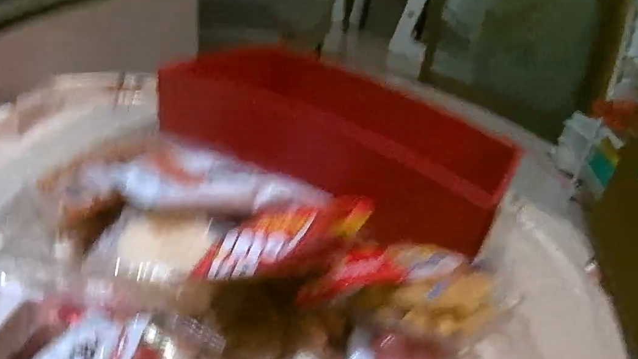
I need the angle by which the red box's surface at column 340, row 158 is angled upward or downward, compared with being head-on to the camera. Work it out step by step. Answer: Normal (right, down, forward): x=-0.47, y=0.26, z=-0.84
Result: 14 deg down
